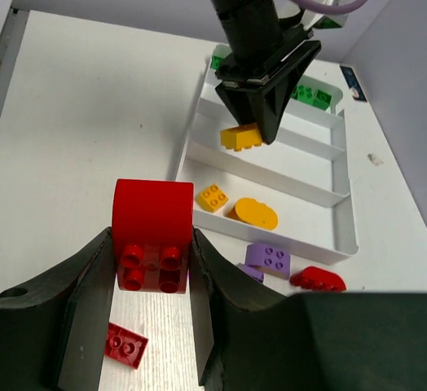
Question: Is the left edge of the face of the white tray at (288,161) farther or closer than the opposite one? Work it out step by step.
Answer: Normal (right, down, forward): x=0.33, y=-0.48, z=-0.81
Result: closer

